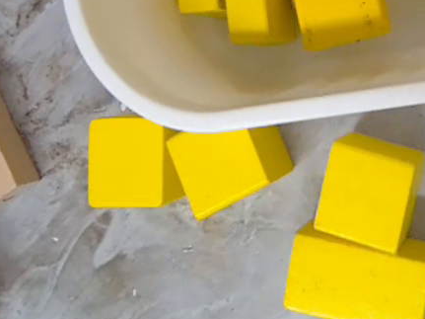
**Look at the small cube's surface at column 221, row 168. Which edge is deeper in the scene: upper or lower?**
Lower.

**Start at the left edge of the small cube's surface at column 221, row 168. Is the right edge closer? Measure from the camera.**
Yes.

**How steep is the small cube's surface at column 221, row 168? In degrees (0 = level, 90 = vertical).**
3 degrees.

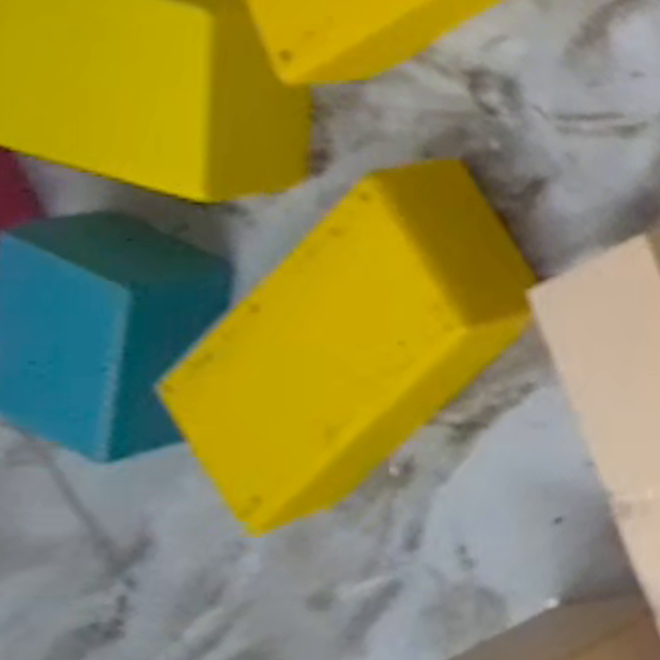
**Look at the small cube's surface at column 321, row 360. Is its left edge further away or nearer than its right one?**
Further away.

